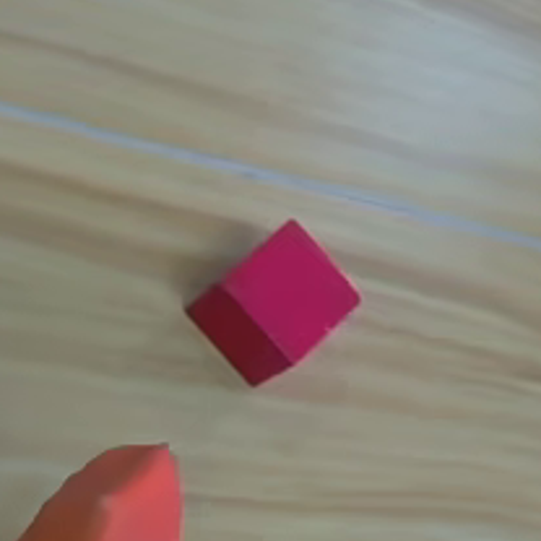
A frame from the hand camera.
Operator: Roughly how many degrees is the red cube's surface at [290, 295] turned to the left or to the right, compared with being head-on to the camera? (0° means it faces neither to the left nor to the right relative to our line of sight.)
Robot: right by 22°
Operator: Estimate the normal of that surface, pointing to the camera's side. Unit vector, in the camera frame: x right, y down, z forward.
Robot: x=0.35, y=-0.30, z=-0.89
